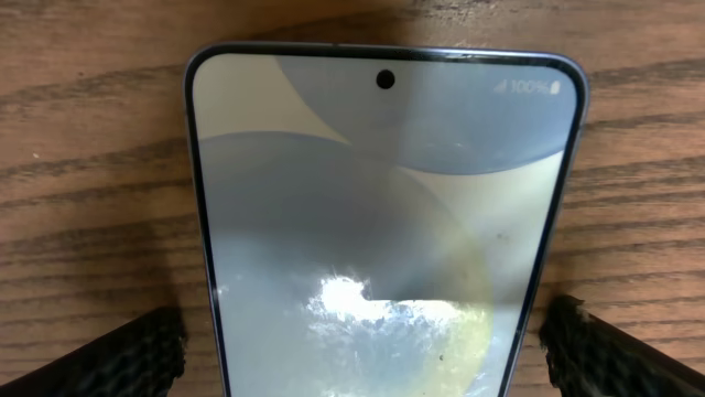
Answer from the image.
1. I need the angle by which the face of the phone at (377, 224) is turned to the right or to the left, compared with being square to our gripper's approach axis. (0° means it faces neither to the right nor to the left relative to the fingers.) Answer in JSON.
{"direction": "left", "degrees": 2}
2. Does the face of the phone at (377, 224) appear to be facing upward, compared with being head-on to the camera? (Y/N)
N
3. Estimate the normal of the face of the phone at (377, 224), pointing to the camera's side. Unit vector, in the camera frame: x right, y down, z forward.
(-0.04, 0.37, -0.93)
